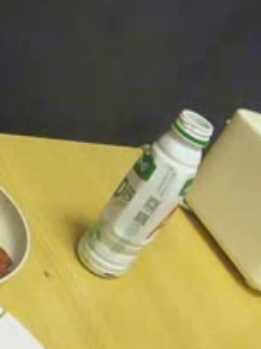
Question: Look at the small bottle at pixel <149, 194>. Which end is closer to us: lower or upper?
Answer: upper

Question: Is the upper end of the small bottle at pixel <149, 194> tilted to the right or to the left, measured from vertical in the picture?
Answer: right

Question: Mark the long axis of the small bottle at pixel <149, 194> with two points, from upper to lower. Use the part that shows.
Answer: <200, 114> and <90, 270>

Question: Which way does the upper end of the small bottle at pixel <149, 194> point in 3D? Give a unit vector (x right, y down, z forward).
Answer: [0.52, -0.81, -0.29]

